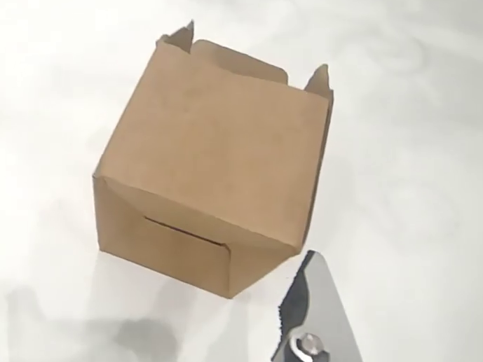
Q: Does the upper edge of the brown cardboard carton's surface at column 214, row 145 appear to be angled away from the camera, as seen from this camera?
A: yes
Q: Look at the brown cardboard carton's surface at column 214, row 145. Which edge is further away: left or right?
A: right
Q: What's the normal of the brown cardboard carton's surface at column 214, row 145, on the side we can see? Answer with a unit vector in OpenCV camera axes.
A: x=0.31, y=-0.53, z=-0.79
